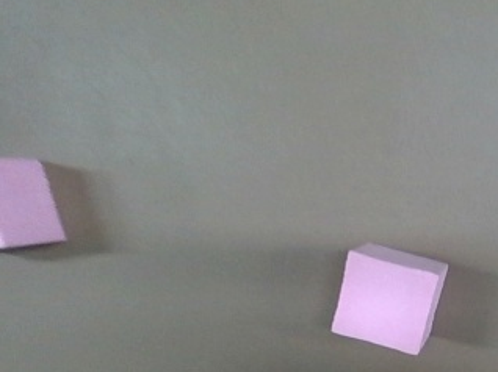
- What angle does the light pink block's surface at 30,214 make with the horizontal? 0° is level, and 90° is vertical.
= 89°
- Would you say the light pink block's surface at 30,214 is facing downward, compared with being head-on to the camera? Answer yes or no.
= no
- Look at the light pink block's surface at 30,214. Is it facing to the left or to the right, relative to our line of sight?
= to the right
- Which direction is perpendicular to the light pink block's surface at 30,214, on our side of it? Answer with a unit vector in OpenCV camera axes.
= x=0.88, y=-0.20, z=-0.43
